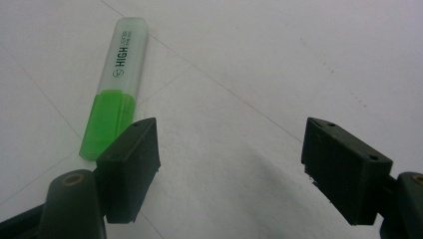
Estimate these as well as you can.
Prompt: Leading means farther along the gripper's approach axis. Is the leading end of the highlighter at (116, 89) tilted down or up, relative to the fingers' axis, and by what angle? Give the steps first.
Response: Ends: upper (137, 16); lower (95, 161)
Axis, lower to upper (right, down, forward): (0.00, -0.86, 0.52)
Fingers: (-0.01, -0.31, 0.95)
Result: 41° up

